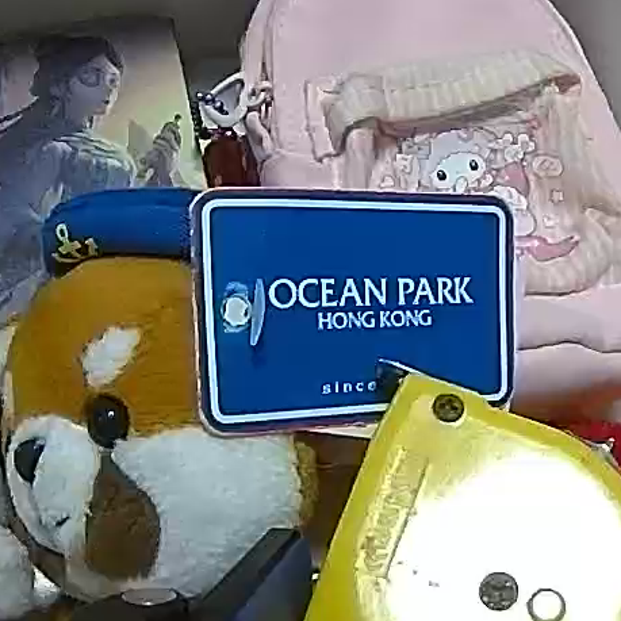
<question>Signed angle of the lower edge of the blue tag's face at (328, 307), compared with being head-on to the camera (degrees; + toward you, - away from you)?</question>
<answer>11</answer>
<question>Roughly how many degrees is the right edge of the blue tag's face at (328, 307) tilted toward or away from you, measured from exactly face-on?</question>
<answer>Away from me by 24°</answer>
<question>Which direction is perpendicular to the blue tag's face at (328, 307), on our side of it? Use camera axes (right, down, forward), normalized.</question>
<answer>(0.38, -0.17, -0.91)</answer>
